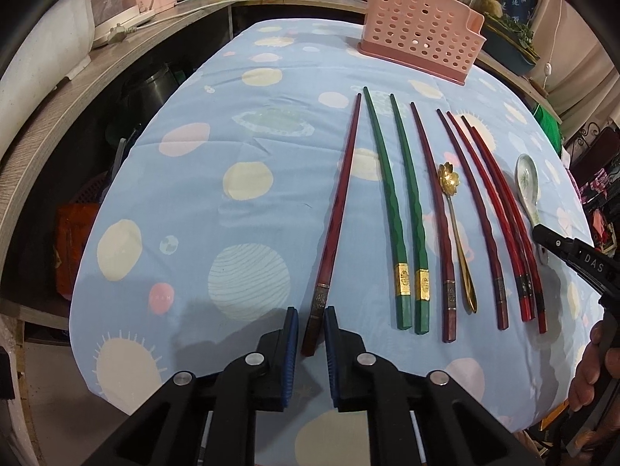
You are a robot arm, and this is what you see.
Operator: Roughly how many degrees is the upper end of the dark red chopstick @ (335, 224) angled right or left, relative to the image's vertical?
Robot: right by 11 degrees
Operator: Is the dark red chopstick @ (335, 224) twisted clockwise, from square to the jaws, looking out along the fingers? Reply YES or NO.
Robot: YES
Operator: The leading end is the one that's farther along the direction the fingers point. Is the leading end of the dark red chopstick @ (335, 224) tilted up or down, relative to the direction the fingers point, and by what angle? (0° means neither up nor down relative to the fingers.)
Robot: up by 53 degrees
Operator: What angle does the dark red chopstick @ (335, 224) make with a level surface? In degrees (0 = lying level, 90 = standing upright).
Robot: 0 degrees
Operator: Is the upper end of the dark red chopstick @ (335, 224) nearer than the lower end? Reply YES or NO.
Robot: NO
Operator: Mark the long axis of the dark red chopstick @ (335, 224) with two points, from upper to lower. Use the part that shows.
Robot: (359, 93) and (306, 356)
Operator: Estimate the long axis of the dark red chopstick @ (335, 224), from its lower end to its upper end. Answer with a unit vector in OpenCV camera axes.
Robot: (0.22, -0.88, 0.43)
